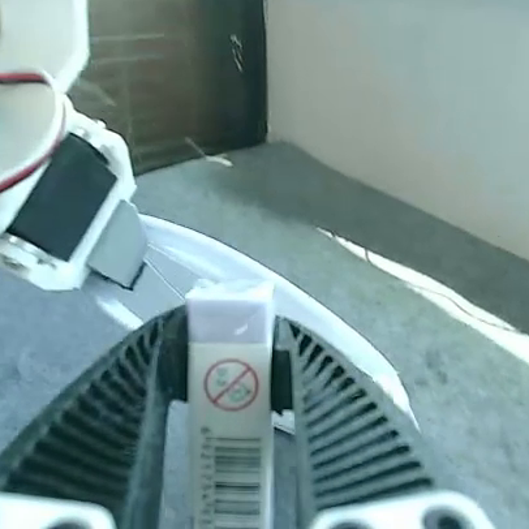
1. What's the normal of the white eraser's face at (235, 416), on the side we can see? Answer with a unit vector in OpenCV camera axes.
(-0.02, 0.20, -0.98)
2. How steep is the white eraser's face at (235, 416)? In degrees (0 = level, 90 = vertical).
67°.
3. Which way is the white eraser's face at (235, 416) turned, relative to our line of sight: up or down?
Down.
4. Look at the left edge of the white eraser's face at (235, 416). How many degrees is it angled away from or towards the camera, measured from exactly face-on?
4° away.
